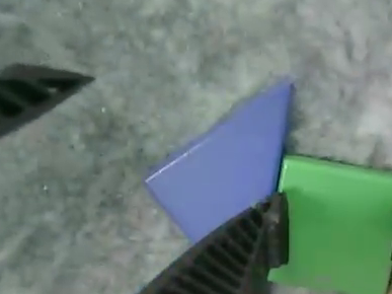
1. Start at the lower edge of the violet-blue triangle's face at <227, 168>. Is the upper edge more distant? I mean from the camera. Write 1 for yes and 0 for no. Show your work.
Normal (right, down, forward): x=-0.21, y=0.20, z=-0.96
Result: 0
